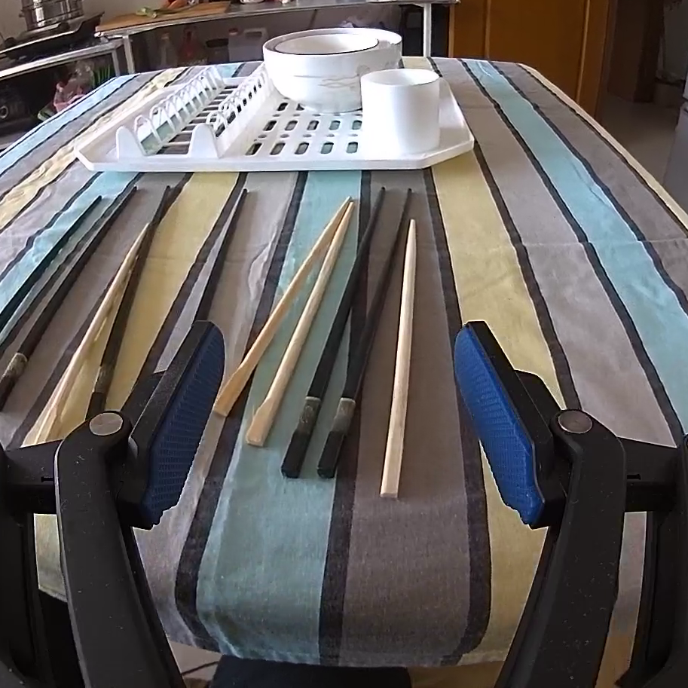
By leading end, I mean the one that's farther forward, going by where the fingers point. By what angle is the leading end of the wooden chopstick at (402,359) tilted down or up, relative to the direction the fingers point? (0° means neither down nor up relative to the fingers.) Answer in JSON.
{"direction": "up", "degrees": 17}

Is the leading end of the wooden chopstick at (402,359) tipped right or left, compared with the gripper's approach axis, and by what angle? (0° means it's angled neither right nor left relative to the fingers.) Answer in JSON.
{"direction": "right", "degrees": 10}

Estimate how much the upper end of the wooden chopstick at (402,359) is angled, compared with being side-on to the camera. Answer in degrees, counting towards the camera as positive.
-45

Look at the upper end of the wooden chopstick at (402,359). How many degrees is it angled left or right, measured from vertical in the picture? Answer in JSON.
{"direction": "right", "degrees": 5}

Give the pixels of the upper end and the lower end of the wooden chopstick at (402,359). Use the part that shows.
(412,219) and (388,497)

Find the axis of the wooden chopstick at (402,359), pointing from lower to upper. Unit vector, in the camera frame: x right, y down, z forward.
(0.15, -0.73, 0.66)

